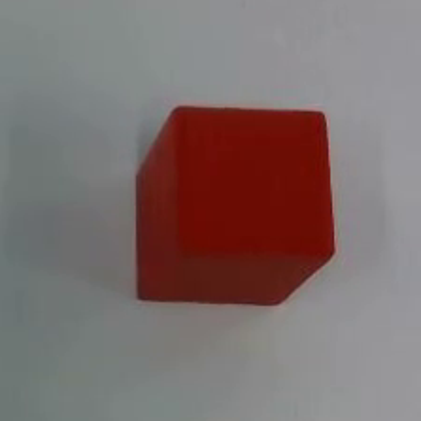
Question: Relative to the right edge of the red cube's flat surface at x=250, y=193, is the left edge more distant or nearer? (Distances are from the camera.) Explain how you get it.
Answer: Normal (right, down, forward): [0.28, -0.41, -0.87]
Result: nearer

